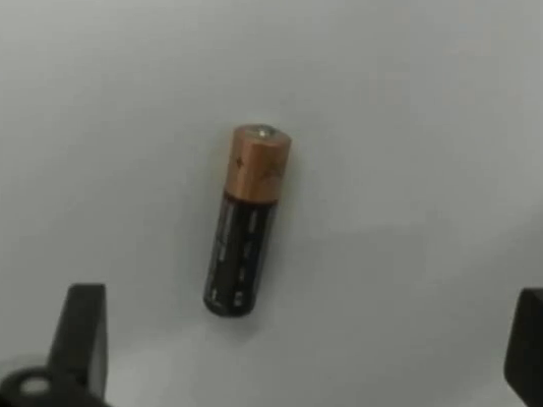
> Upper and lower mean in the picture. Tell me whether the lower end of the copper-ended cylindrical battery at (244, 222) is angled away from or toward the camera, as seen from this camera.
Away from the camera
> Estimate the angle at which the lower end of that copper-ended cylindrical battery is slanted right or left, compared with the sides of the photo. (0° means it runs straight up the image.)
11° left
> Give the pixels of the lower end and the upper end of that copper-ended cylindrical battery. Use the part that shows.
(225, 316) and (263, 124)
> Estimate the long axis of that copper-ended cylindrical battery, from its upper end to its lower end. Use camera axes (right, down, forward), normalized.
x=-0.19, y=0.91, z=0.36
